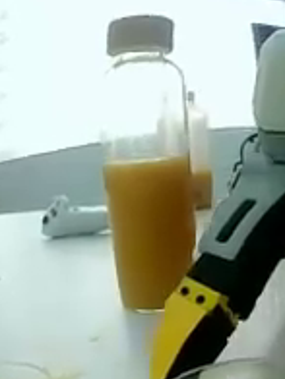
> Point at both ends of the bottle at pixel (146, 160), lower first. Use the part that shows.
(162, 309) and (140, 14)
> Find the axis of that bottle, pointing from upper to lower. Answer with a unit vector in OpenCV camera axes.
x=0.11, y=0.99, z=0.06
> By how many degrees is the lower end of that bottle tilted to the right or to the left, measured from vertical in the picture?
right by 4 deg
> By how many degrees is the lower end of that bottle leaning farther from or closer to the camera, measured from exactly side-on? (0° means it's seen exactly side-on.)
0 deg
